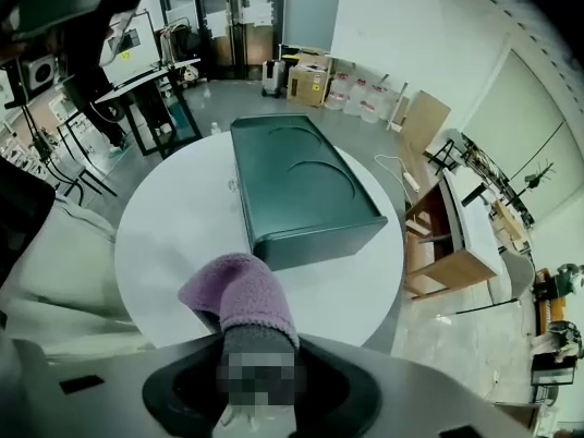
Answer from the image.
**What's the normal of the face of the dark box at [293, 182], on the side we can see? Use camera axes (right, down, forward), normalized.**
(0.15, -0.58, -0.80)

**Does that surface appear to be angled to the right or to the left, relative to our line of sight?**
right

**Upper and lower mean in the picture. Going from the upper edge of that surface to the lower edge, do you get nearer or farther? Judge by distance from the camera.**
nearer

